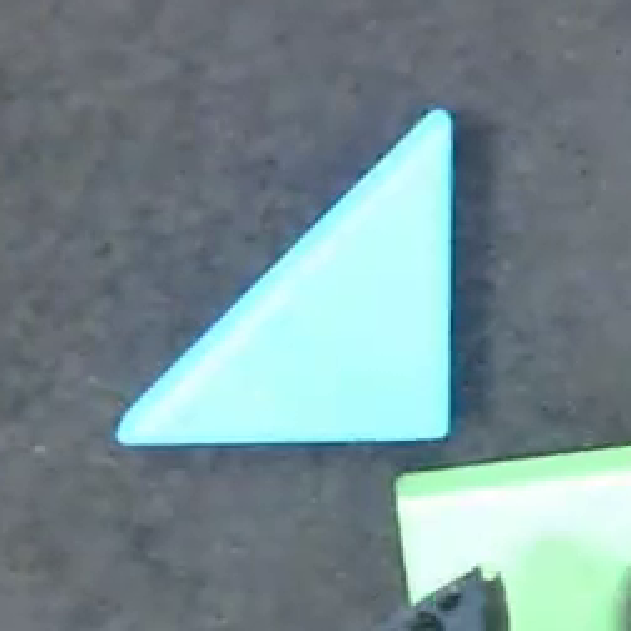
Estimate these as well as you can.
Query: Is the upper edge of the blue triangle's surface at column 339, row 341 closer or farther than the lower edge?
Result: closer
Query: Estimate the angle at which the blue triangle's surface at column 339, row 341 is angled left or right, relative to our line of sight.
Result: 0°
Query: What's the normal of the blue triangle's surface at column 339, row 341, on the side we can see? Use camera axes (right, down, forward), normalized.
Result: [-0.02, 0.25, -0.97]
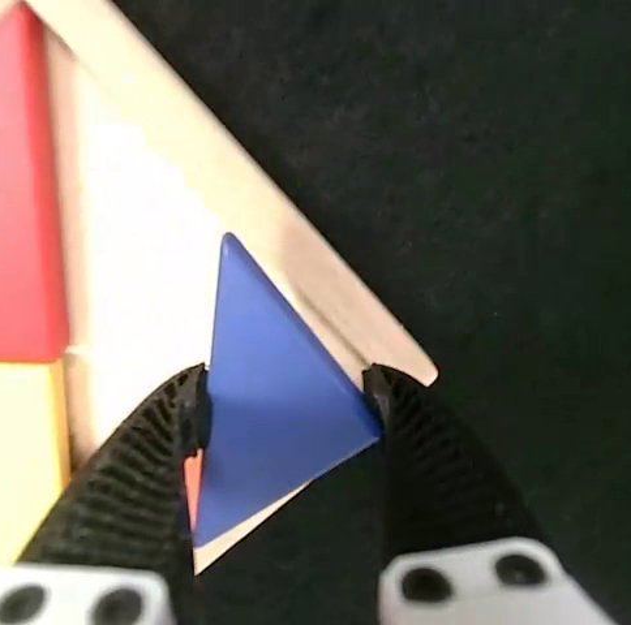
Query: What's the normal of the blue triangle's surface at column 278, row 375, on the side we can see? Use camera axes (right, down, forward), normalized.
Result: [-0.12, 0.19, -0.98]
